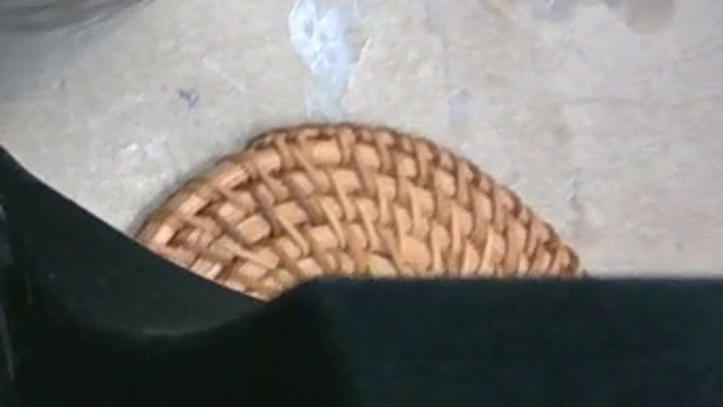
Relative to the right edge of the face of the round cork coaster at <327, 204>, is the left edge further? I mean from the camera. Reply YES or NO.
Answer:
NO
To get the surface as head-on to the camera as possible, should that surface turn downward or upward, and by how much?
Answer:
Turn it down by 2 degrees
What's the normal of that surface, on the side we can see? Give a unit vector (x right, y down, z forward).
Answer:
x=0.55, y=-0.03, z=-0.84
